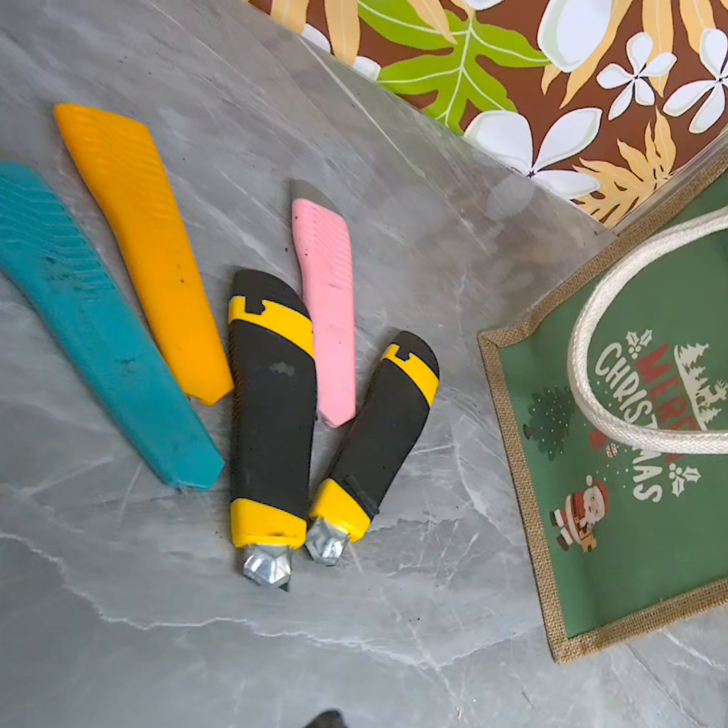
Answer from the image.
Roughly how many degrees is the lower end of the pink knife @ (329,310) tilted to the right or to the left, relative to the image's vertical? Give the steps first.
Ends: lower (342,426); upper (316,181)
Result: 6° to the right
